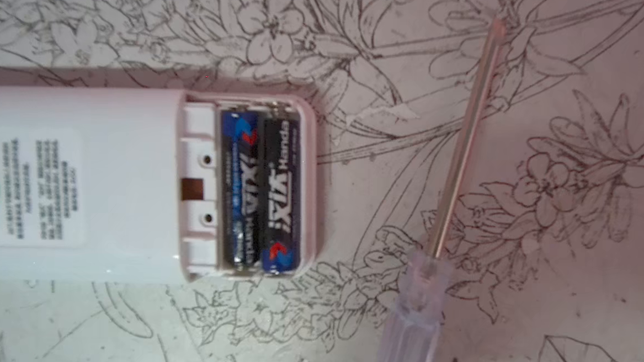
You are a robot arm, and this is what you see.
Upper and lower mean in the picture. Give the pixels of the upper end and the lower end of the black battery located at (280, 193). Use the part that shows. (281, 113) and (280, 273)
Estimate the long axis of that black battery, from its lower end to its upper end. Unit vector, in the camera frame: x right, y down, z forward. x=0.01, y=-1.00, z=-0.02
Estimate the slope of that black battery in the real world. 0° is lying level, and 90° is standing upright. 3°.
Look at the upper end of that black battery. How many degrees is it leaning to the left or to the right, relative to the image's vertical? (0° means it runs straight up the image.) 0°.
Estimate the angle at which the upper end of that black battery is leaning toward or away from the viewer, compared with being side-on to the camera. 3° toward the viewer.
